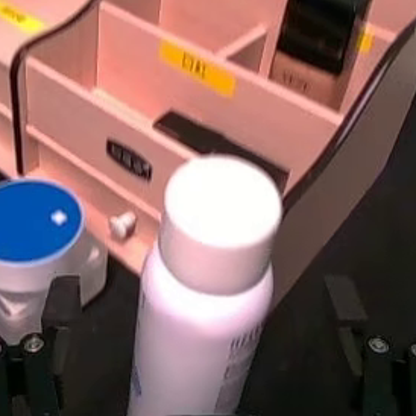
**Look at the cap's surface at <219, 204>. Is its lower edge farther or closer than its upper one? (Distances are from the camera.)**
Closer.

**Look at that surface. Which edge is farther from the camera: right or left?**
The right edge.

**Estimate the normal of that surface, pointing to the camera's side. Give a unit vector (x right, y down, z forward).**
x=0.11, y=-0.58, z=-0.81

